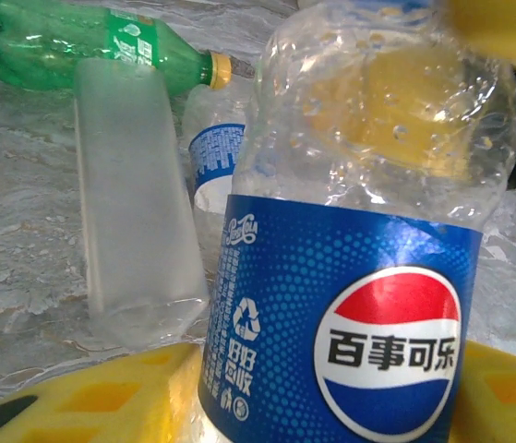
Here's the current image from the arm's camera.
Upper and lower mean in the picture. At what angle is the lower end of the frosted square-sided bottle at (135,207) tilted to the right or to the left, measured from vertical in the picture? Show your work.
Ends: lower (158,345); upper (111,59)
Result: 9° to the right
